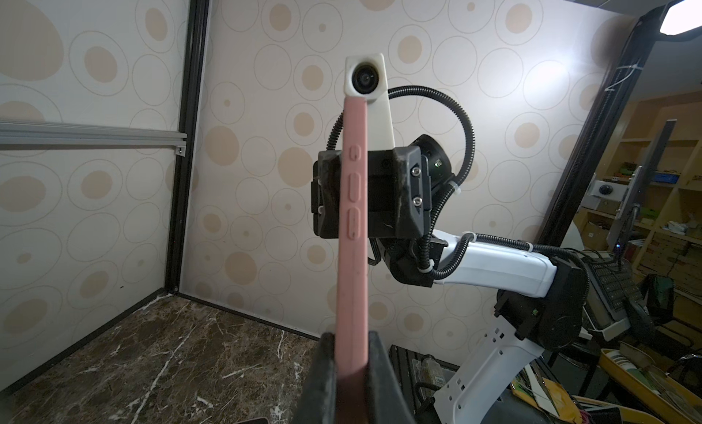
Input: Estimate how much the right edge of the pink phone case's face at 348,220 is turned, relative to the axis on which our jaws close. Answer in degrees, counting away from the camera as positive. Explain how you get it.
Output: Normal (right, down, forward): (-0.03, -0.35, -0.94)
Line between the fingertips: (1.00, 0.00, 0.02)
Result: -3
